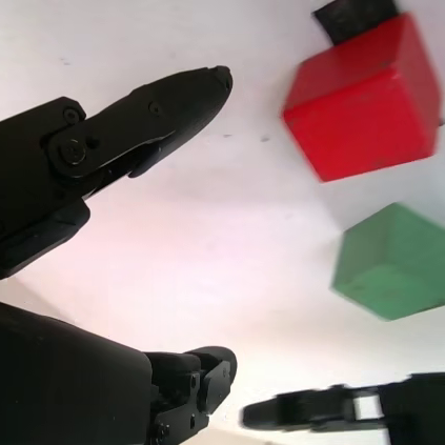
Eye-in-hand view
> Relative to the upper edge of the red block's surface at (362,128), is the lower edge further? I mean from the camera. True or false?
true
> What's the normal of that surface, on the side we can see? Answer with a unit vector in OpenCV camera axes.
x=-0.26, y=0.76, z=-0.59
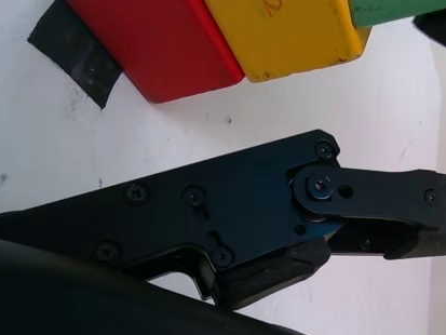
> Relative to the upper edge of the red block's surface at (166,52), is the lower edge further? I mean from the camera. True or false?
true
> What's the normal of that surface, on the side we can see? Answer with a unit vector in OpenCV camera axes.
x=-0.33, y=0.76, z=-0.56
